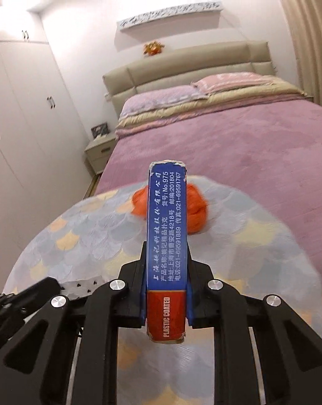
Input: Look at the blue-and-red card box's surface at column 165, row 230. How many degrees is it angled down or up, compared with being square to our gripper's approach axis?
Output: Up by 27°
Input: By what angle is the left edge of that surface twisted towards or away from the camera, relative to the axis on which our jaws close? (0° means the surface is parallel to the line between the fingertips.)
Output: Towards by 4°
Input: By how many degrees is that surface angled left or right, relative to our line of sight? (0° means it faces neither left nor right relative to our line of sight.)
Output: Right by 4°
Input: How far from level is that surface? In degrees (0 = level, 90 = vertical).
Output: 44°
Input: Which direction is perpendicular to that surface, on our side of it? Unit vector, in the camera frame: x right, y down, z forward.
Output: [0.05, -0.21, -0.98]
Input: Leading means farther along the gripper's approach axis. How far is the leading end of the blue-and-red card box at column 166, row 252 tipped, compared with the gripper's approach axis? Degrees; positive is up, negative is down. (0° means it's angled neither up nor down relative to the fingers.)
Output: 64
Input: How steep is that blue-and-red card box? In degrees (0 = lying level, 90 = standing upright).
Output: 38°
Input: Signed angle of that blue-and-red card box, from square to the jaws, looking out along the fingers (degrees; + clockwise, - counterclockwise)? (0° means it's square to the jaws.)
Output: 0
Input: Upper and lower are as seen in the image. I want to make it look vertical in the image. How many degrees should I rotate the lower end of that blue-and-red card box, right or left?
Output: 0°
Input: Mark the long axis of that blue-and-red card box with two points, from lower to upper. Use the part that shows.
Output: column 166, row 342 and column 165, row 160
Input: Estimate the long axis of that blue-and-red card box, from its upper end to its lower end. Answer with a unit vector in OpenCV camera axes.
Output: [0.00, 0.98, -0.19]
